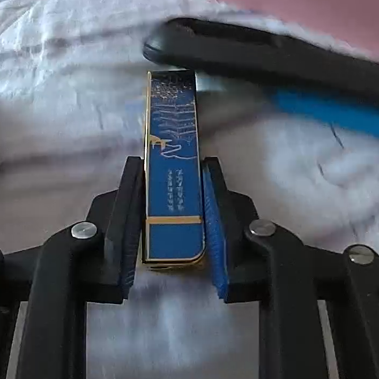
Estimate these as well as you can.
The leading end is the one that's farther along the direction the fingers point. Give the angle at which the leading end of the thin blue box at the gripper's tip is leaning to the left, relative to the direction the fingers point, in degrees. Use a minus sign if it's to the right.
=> -1
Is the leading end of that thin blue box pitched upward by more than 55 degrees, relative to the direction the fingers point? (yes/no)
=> no
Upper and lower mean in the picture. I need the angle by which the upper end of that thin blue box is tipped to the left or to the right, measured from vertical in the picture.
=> 1 degree right
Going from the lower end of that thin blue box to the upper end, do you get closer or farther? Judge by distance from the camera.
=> farther
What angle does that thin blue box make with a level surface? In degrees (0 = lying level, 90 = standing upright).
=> 3 degrees
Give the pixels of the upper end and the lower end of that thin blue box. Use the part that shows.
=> (174, 69) and (171, 268)
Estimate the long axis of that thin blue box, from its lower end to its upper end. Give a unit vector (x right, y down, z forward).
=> [-0.02, -0.92, 0.39]
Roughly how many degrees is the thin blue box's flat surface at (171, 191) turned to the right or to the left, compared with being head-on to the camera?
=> 2 degrees right
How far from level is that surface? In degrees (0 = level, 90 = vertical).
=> 6 degrees
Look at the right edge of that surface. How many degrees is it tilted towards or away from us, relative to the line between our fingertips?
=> 1 degree away
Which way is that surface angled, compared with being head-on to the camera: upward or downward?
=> up
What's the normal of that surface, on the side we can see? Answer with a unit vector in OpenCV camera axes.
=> [0.08, -0.39, -0.92]
